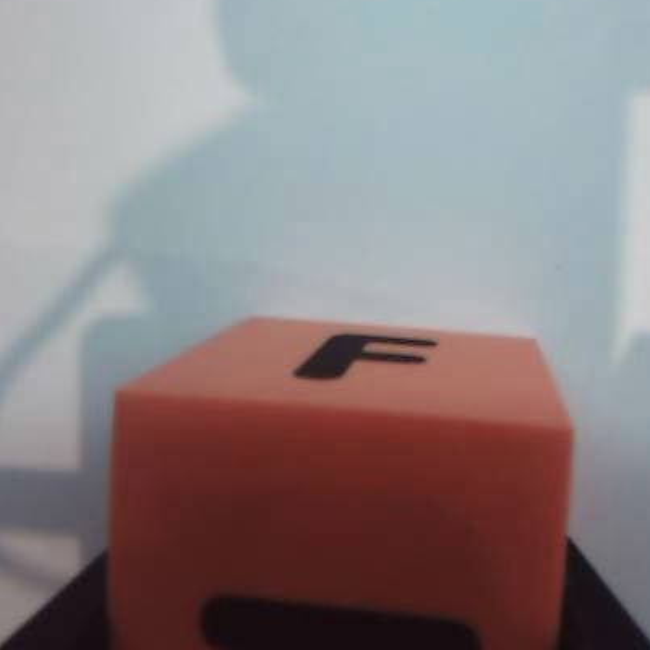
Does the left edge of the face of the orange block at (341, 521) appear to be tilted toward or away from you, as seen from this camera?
away from me
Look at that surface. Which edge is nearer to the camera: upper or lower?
the upper edge
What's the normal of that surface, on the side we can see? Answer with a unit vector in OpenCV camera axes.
(-0.17, 0.13, -0.98)
